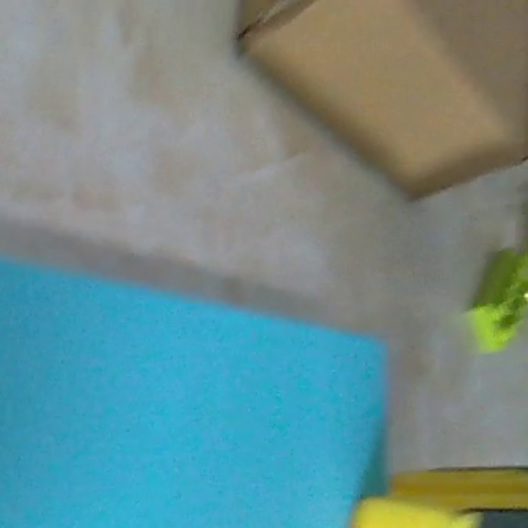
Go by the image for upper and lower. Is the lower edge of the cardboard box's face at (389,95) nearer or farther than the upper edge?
Farther

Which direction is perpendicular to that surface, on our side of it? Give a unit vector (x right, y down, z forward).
x=0.00, y=0.89, z=-0.46

